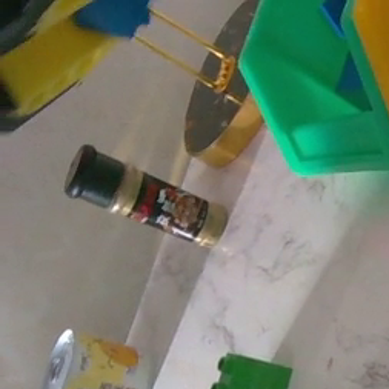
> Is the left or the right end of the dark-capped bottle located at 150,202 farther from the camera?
the right end
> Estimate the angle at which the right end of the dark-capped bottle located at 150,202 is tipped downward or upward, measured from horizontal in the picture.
23 deg downward
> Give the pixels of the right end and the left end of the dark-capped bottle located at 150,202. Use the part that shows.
222,233 and 69,167
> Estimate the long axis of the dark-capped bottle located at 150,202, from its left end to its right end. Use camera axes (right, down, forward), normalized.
x=0.89, y=0.39, z=0.23
